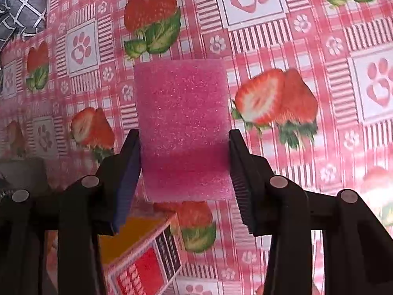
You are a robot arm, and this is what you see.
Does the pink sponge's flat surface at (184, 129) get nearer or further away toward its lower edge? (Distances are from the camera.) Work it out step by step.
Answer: Normal (right, down, forward): [0.02, 0.27, -0.96]
Result: further away
